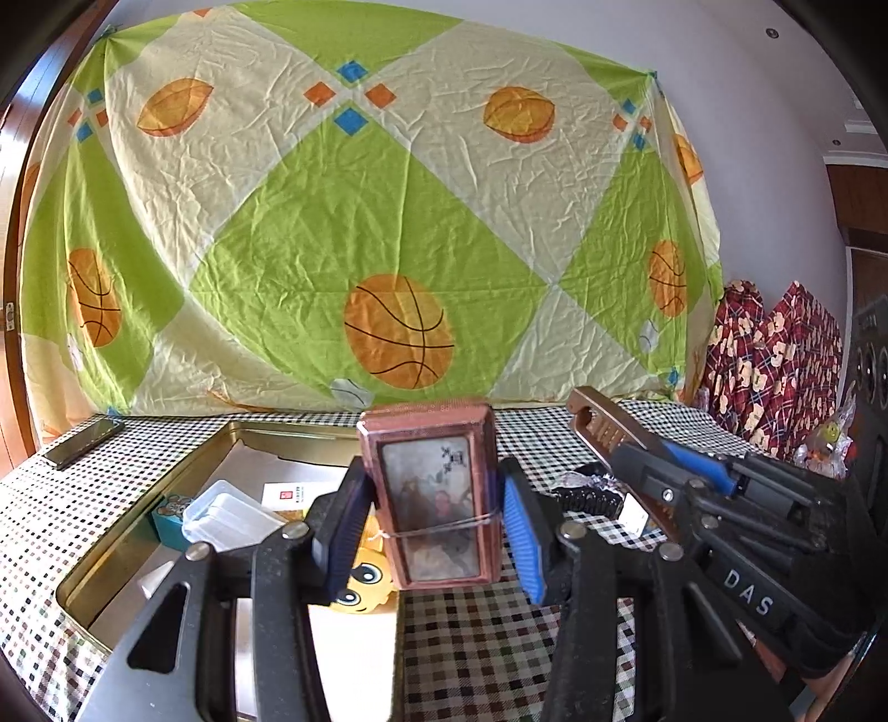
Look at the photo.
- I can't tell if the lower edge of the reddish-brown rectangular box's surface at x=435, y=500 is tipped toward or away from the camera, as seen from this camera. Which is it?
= away from the camera
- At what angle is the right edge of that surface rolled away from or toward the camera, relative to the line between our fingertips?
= 0 degrees
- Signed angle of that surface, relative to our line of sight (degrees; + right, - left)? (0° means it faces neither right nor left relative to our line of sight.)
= 1
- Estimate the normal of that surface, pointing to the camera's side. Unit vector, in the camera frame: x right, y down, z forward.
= [0.04, 0.12, -0.99]
